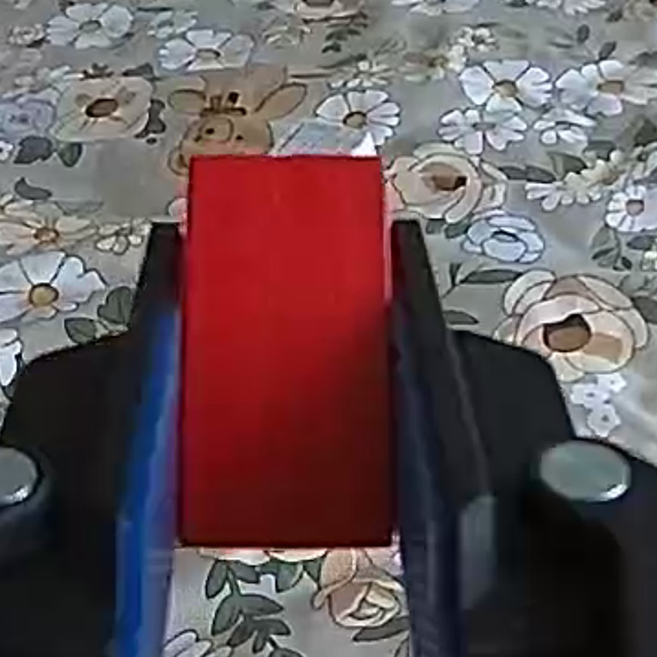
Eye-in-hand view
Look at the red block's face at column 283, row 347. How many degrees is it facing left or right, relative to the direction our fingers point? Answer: 2° left.
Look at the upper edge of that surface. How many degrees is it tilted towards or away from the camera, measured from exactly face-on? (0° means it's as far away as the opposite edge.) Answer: 3° away from the camera.
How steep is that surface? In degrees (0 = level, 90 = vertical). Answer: 43°.
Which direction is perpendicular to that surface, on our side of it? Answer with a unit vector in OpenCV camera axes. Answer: x=0.02, y=-0.07, z=-1.00
